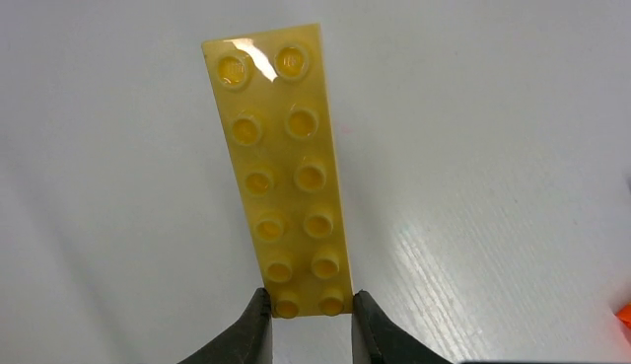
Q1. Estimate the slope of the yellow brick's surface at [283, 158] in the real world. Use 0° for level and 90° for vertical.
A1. 25°

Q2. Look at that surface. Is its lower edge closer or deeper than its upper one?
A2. deeper

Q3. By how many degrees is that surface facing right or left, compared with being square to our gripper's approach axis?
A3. right by 1°

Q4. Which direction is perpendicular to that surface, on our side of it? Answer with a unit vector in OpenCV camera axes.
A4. x=0.01, y=0.31, z=-0.95

